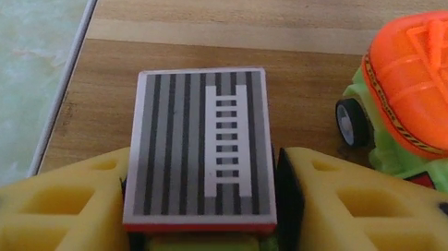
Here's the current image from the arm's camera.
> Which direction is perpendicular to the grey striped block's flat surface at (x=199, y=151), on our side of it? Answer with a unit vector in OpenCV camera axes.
[-0.06, -0.31, -0.95]
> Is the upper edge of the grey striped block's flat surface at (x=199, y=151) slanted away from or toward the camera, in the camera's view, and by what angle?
15 deg away
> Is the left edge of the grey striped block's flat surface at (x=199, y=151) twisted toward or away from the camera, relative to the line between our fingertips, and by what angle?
5 deg away
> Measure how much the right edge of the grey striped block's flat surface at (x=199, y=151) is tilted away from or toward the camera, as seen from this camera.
7 deg toward
